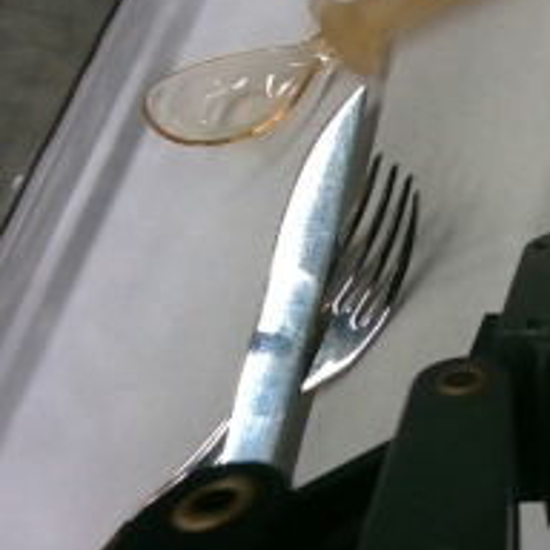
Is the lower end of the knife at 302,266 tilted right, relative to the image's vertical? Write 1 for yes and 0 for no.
0
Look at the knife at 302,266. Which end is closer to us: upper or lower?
Lower
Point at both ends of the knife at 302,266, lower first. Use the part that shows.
243,465 and 357,84
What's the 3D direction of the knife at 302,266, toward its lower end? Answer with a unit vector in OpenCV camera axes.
x=-0.26, y=0.96, z=-0.14
